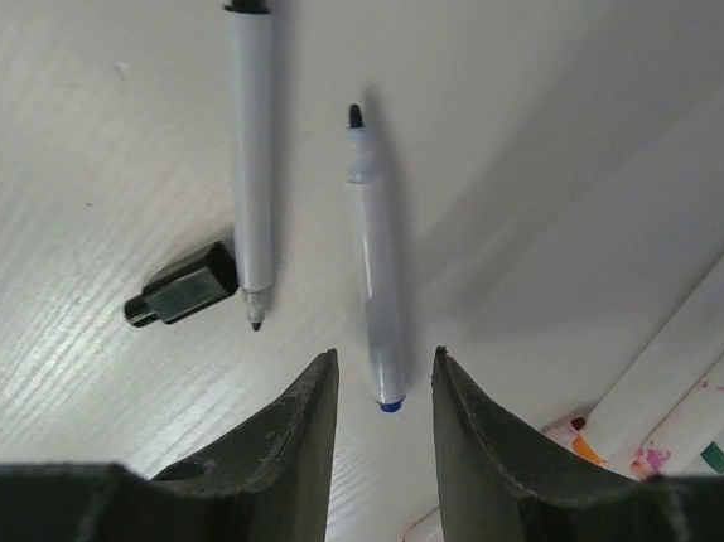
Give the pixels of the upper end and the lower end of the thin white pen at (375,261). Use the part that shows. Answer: (356,104) and (393,411)
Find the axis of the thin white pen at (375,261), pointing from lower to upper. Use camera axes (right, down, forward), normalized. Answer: (-0.12, -0.88, -0.46)
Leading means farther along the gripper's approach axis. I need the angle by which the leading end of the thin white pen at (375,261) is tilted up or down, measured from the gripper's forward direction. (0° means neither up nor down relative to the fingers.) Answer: Up by 70 degrees
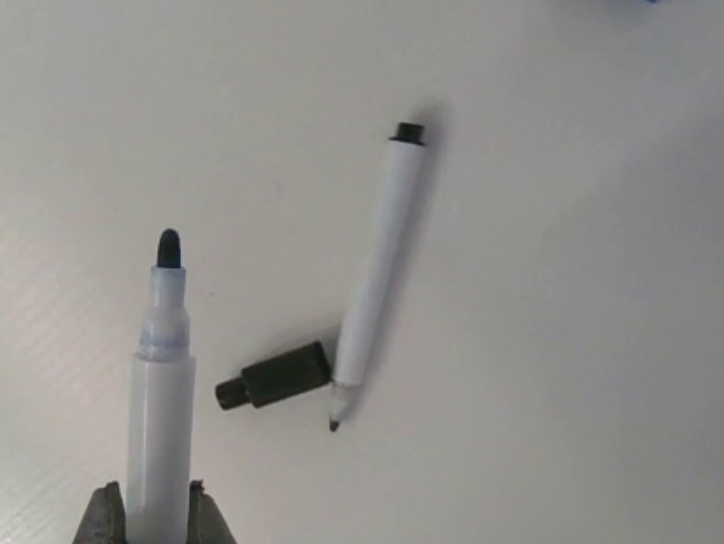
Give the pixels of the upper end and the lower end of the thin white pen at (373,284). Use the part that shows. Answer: (415,124) and (333,431)
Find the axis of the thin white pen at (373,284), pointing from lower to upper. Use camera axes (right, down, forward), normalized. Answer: (0.23, -0.97, -0.06)
